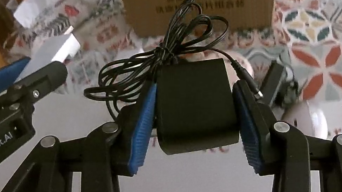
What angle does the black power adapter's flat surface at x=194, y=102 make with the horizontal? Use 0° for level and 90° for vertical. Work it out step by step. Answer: Normal (right, down, forward): (-0.14, -0.49, -0.86)
Up: (-0.24, -0.55, -0.80)
Result: 7 degrees
